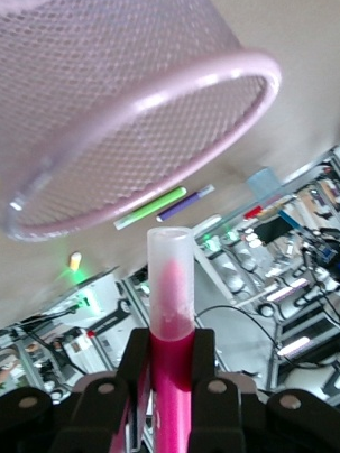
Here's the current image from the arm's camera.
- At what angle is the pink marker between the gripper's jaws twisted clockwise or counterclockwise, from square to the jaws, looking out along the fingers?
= 2 degrees CW
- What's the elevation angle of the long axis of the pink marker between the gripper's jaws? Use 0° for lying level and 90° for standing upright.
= 58 degrees
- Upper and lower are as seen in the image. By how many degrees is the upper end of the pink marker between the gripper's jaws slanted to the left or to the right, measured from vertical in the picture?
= 0 degrees
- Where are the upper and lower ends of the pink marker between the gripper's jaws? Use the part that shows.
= 172,228 and 170,452
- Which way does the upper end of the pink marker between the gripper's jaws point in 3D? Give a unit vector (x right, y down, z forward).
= [0.01, -1.00, -0.07]
